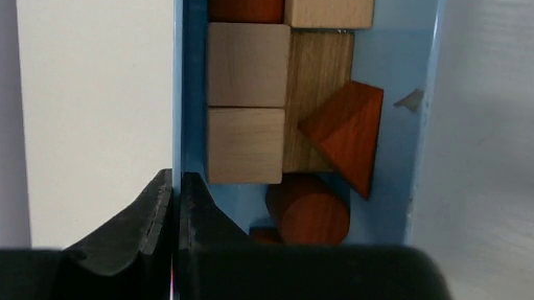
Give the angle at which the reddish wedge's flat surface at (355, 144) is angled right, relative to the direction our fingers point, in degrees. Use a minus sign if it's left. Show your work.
Normal (right, down, forward): x=0.18, y=0.27, z=-0.95
Fingers: x=-0.10, y=-0.80, z=0.59
Result: 1
